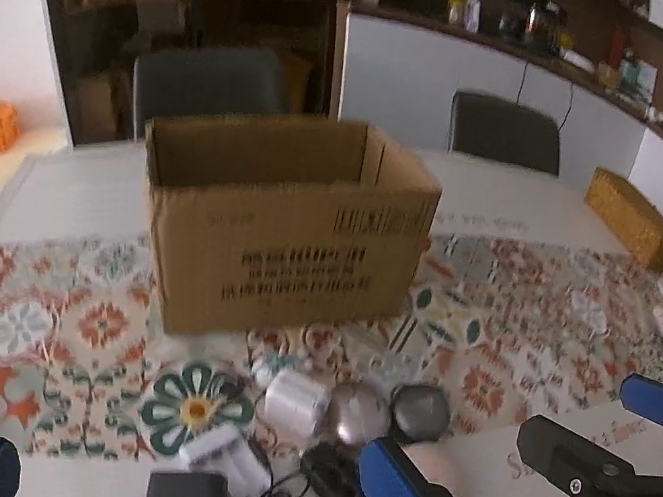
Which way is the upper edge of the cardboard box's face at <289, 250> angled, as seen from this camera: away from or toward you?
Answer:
toward
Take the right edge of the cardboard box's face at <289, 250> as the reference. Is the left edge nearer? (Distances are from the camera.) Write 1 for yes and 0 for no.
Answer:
1
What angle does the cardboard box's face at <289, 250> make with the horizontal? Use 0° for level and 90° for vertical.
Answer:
89 deg
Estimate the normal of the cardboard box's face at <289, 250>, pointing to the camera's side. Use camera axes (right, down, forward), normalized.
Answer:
(0.29, 0.60, -0.75)
